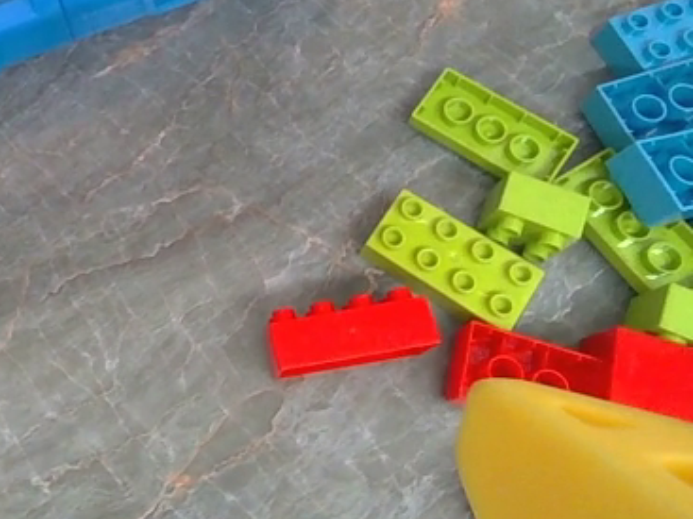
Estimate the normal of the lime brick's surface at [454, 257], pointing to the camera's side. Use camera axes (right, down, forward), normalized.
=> [0.14, -0.25, -0.96]
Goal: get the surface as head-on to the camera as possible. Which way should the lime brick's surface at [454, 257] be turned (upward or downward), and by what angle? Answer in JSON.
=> {"turn": "down", "degrees": 16}
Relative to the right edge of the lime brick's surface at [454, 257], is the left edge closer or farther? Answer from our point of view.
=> Closer
